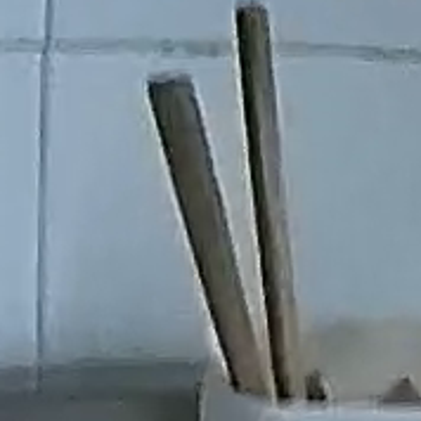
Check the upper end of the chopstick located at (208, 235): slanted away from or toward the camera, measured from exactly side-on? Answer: toward
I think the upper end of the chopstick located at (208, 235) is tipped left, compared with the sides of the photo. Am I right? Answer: yes
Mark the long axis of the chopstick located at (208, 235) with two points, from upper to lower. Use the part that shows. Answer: (165, 72) and (253, 399)
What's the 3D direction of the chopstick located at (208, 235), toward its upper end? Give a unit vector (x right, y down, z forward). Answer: x=-0.21, y=-0.79, z=-0.57
